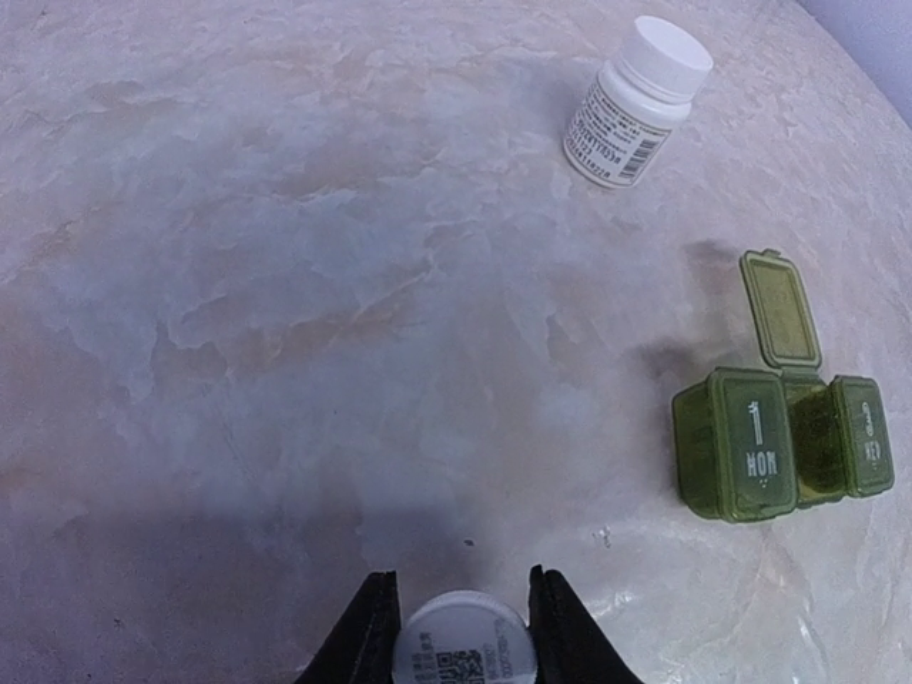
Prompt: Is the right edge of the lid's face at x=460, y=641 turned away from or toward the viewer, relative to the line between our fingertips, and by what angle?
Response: away by 6 deg

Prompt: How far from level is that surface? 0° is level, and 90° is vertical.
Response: 11 deg

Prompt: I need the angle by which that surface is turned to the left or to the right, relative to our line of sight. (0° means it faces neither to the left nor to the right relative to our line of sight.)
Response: right by 6 deg

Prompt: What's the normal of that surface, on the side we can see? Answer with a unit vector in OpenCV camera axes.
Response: [0.09, -0.55, -0.83]

